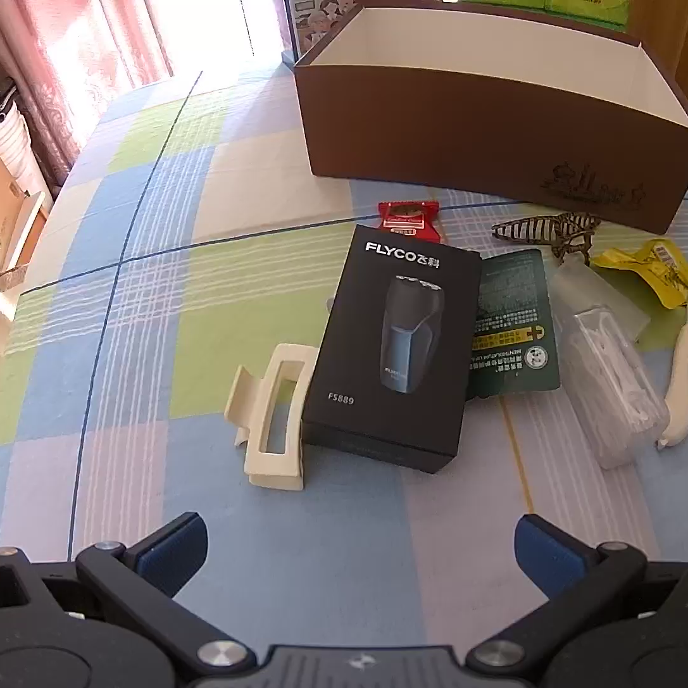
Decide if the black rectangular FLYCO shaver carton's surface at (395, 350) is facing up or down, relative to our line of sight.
up
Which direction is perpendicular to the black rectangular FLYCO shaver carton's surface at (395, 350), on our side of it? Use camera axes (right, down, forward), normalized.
x=0.03, y=-0.42, z=-0.91
